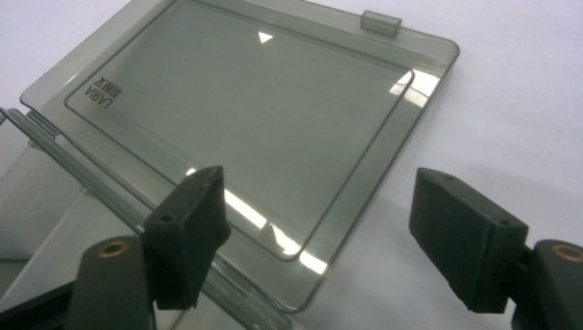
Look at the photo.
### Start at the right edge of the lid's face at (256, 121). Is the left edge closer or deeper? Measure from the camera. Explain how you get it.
Normal (right, down, forward): (-0.22, -0.35, -0.91)
Result: Deeper.

